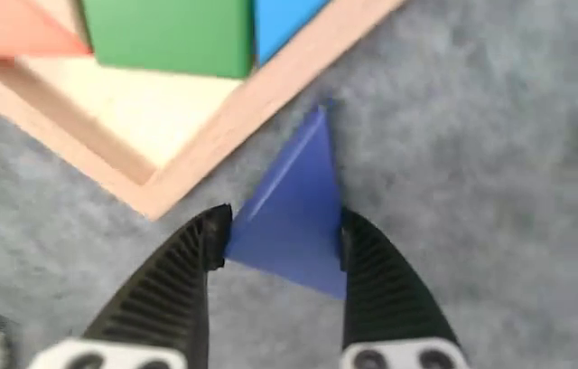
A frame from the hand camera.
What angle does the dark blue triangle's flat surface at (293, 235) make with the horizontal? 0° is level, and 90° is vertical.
15°

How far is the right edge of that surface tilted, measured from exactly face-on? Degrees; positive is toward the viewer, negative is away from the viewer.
-12

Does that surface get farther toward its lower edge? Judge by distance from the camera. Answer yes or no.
Yes

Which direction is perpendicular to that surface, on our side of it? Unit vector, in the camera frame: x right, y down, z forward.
(0.15, 0.55, -0.82)

